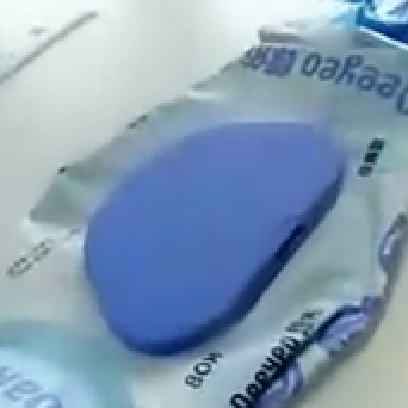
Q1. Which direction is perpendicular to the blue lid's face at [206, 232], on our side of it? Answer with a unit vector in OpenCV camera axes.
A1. (-0.15, -0.69, -0.71)

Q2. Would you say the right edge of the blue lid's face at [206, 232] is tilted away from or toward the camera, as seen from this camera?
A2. toward

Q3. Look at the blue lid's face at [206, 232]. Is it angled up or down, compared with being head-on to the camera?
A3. up

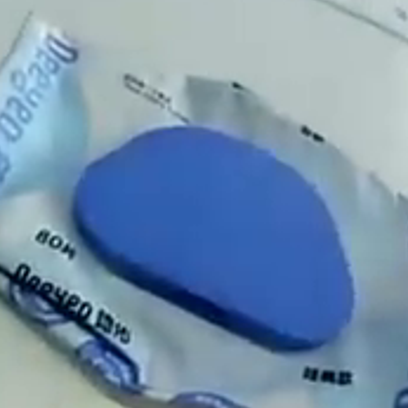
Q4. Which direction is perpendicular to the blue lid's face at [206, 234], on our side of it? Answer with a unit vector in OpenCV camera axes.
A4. (0.28, -0.56, -0.78)

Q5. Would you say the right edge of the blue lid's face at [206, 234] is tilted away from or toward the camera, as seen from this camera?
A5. away

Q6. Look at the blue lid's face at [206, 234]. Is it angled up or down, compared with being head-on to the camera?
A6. up

